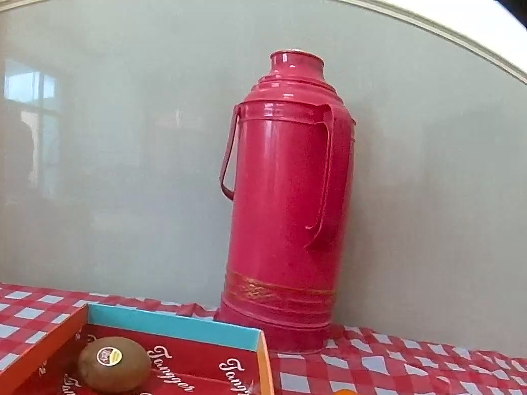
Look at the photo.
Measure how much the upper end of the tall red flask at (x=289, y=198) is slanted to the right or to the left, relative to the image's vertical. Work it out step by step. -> Ends: upper (x=290, y=50); lower (x=270, y=348)
Result: 4° right
